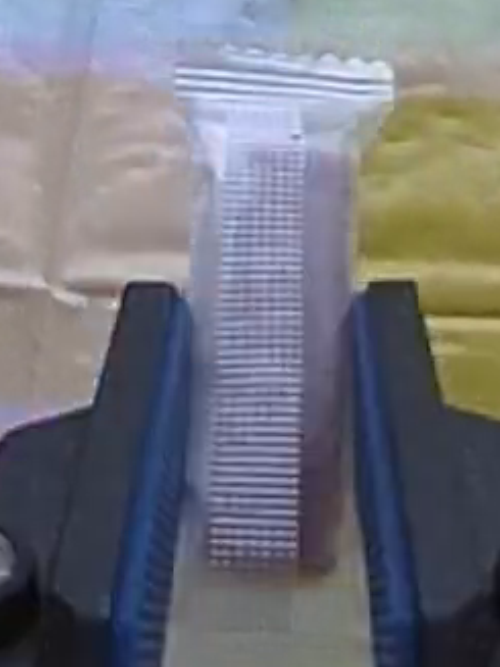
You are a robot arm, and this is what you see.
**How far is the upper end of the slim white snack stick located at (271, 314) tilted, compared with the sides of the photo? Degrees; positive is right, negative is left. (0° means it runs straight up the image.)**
0

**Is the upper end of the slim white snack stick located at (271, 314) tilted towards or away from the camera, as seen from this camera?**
away

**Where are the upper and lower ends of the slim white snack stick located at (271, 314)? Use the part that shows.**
(273, 56) and (269, 572)

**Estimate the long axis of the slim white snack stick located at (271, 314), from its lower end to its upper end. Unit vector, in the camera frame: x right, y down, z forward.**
[0.01, -0.96, 0.28]

